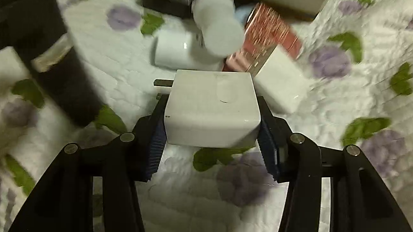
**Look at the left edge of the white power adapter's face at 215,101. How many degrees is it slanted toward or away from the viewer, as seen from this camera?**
toward by 3°

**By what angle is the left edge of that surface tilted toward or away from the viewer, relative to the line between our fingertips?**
toward by 1°

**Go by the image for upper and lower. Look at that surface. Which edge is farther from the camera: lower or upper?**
upper

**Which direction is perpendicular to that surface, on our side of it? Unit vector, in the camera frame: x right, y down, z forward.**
(0.01, -0.63, -0.78)

